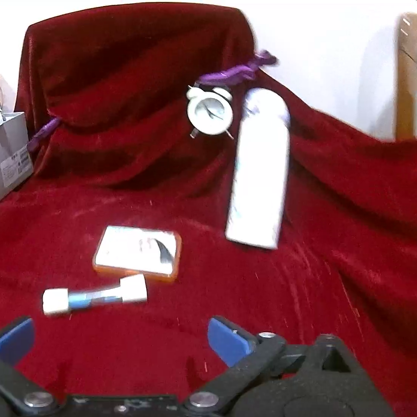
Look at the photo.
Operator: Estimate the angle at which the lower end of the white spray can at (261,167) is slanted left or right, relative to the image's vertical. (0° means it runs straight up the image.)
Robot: 5 degrees left.
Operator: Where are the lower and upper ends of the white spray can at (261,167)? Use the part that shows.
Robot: (250,245) and (265,88)
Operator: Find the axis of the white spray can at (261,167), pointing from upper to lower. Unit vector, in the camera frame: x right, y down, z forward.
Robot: x=-0.16, y=0.99, z=-0.03
